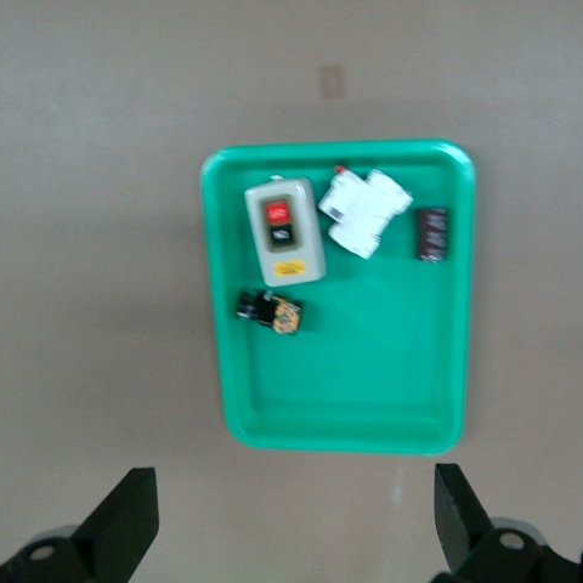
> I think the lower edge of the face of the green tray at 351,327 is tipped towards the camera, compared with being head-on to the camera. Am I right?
No
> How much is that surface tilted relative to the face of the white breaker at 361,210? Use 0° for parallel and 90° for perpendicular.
2°
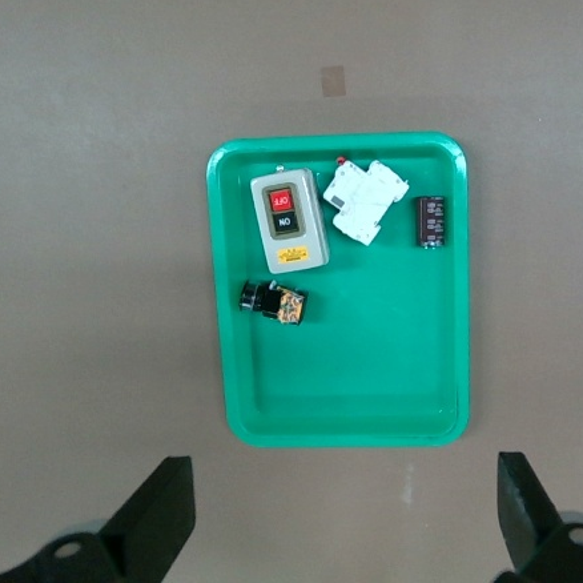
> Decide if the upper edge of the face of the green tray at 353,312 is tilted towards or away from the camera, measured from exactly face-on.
Towards
